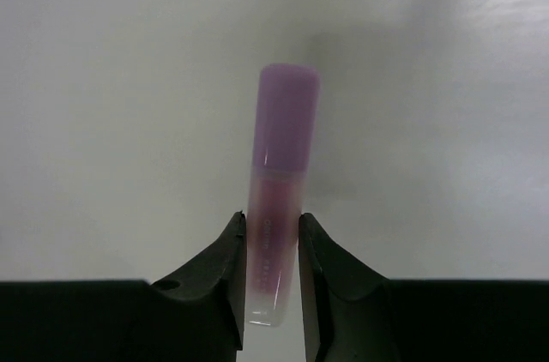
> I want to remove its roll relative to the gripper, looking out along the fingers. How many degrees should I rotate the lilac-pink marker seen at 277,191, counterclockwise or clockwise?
turn it 5 degrees counterclockwise
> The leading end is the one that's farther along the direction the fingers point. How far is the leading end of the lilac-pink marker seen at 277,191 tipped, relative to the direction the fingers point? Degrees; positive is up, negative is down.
57
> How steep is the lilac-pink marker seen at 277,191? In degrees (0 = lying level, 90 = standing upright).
13 degrees
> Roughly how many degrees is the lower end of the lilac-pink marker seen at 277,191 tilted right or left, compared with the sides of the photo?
4 degrees left
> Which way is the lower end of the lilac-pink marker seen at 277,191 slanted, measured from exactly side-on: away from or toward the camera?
away
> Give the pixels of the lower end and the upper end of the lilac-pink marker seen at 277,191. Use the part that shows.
267,325 and 286,64
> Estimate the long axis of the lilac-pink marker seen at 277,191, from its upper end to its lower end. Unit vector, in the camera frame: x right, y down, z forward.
[-0.07, 0.95, 0.31]
